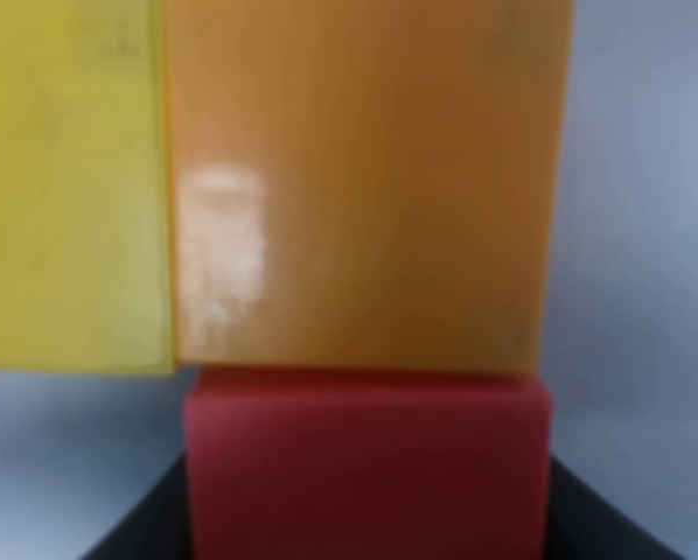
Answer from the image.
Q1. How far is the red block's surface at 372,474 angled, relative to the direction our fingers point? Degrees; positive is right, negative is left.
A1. -2

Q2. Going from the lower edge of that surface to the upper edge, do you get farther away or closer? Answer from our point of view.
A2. Closer.

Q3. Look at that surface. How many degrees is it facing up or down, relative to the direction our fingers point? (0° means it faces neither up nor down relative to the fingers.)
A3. Up by 9°.

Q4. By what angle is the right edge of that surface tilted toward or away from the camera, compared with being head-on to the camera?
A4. Away by 4°.

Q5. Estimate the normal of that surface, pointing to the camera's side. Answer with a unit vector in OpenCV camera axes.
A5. (0.03, 0.23, -0.97)

